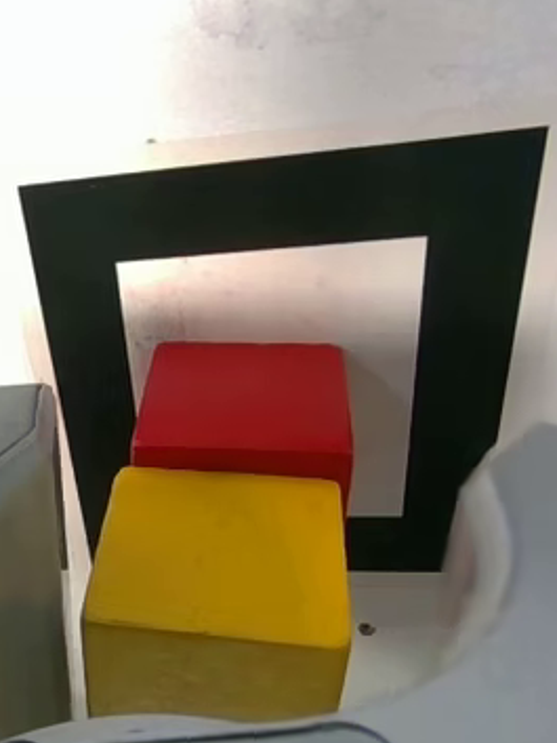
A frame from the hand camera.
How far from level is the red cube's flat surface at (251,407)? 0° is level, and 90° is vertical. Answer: 89°
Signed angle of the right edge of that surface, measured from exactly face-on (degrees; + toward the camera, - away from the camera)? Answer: -3
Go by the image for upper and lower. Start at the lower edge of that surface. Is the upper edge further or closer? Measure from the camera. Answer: further
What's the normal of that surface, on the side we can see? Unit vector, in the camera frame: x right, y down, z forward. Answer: (0.04, -0.86, -0.51)
